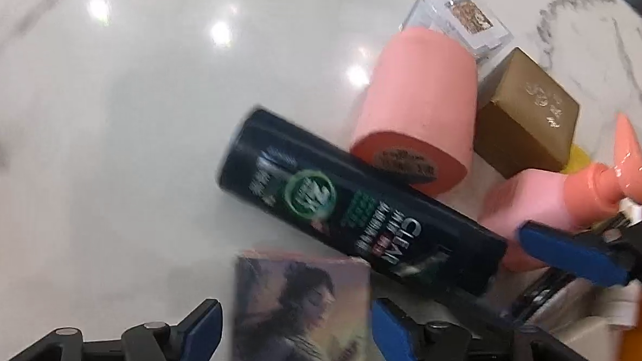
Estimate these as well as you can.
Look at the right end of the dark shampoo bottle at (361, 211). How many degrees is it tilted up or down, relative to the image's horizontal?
29° down

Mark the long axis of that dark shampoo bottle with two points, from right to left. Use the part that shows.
(489, 283) and (230, 140)

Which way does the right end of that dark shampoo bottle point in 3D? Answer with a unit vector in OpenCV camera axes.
(0.88, 0.48, 0.06)

